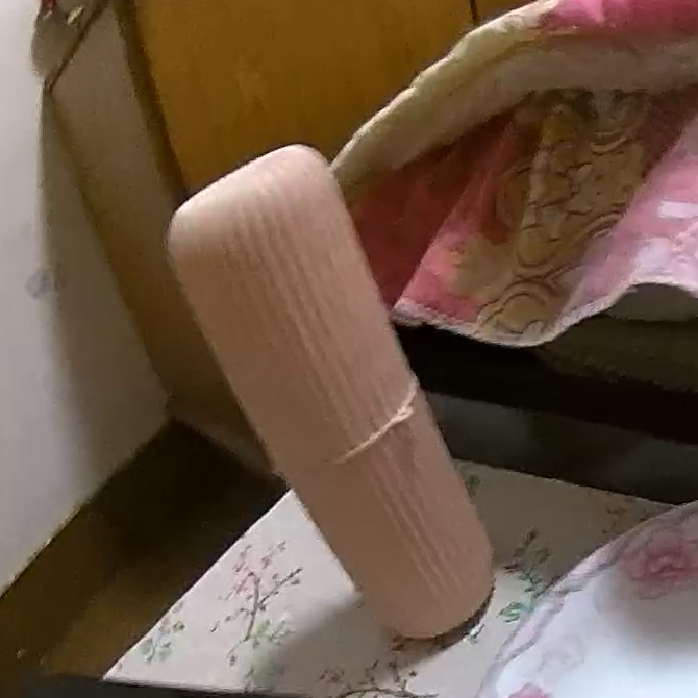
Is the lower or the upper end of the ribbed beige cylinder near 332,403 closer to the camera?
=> Upper.
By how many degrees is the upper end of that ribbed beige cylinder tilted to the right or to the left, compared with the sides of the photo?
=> 26° left.
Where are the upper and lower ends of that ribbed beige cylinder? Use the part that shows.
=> 234,171 and 457,626
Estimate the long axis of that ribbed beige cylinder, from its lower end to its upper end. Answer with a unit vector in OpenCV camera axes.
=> x=-0.42, y=-0.84, z=-0.34
